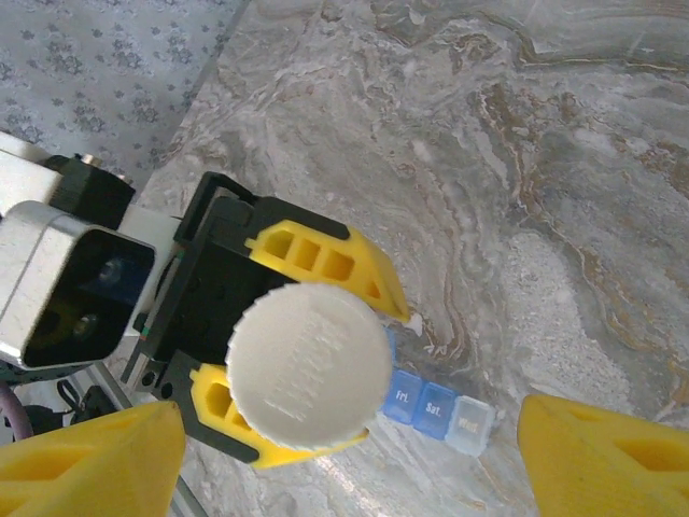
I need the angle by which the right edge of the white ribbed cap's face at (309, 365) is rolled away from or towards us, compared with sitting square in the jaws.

2° towards

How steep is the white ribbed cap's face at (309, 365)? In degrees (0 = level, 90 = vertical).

29°

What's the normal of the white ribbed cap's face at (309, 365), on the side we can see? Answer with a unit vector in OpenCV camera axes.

[-0.04, -0.19, -0.98]

